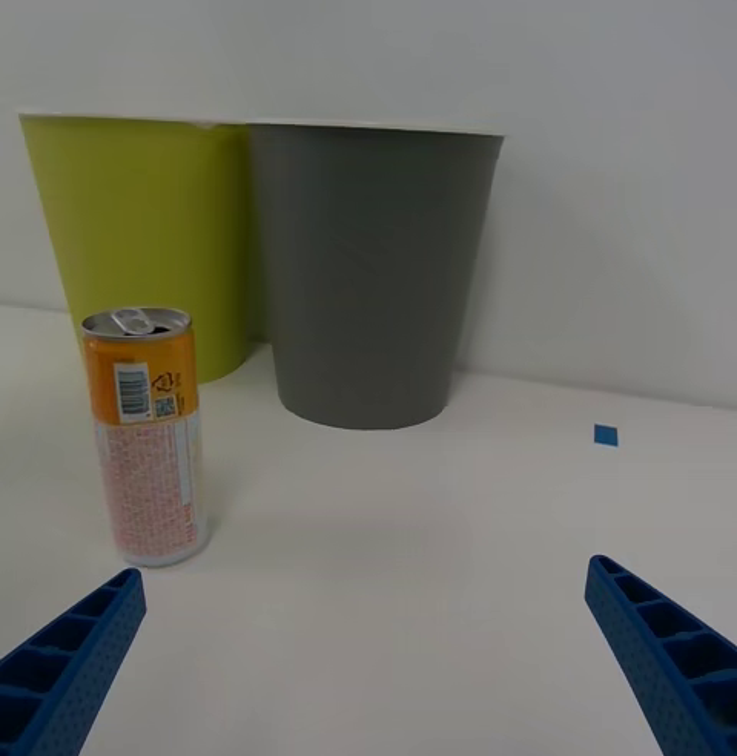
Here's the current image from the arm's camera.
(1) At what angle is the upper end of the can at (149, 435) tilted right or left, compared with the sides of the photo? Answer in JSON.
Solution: {"direction": "left", "degrees": 6}
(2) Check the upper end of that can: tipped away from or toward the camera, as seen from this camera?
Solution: Toward
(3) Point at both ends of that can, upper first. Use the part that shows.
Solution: (136, 306) and (162, 565)
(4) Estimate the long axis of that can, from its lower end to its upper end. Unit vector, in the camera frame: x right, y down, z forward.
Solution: [0.06, -0.93, -0.37]
